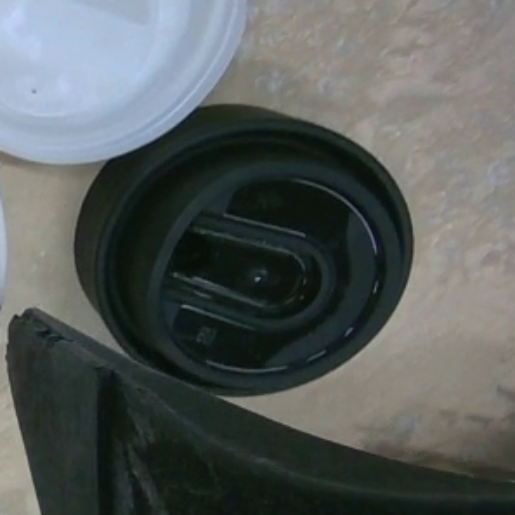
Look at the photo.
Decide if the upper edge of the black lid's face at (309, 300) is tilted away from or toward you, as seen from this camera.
Toward me.
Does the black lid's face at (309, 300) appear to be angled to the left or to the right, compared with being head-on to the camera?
To the right.
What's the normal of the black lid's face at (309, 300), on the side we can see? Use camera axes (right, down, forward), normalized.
(0.37, 0.30, -0.88)
